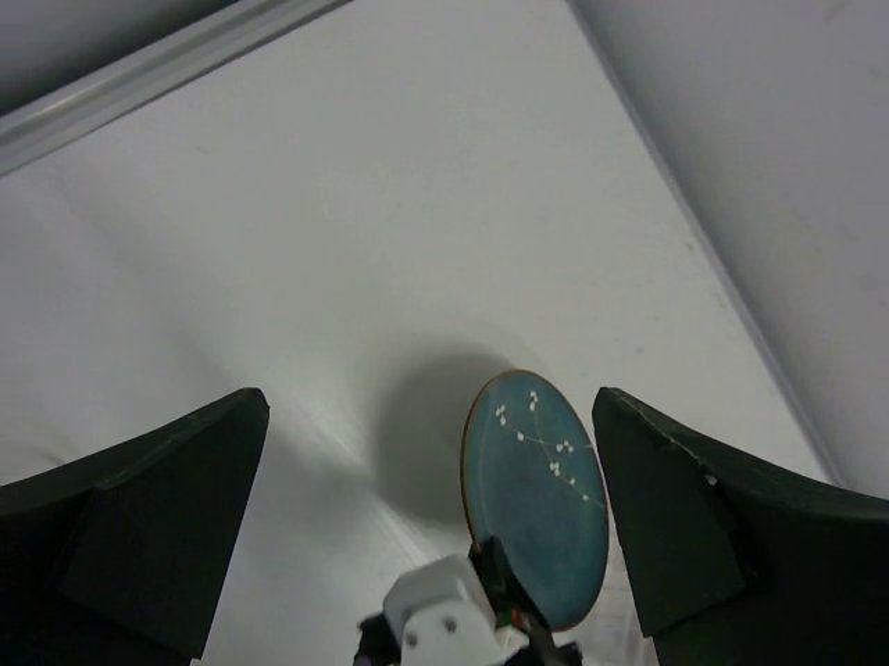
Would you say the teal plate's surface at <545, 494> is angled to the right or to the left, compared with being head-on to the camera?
right

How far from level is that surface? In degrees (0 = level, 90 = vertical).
17°

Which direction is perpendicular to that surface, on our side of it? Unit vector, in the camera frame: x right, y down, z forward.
[0.53, -0.29, -0.80]

